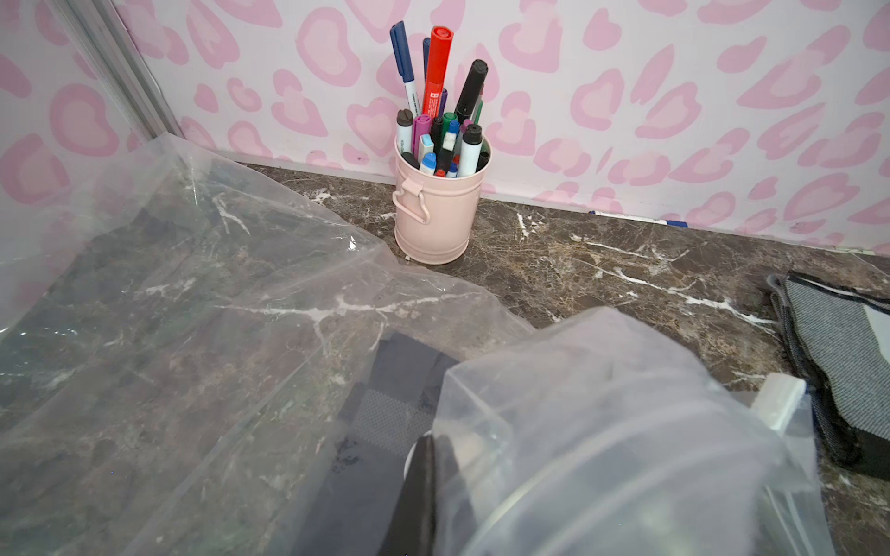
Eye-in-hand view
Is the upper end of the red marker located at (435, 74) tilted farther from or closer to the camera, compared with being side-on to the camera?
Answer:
closer
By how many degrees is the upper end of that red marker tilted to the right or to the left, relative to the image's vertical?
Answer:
right by 8 deg
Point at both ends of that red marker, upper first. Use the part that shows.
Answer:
(442, 26) and (429, 117)
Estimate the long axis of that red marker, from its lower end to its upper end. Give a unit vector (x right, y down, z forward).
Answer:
(0.18, -0.46, -0.87)
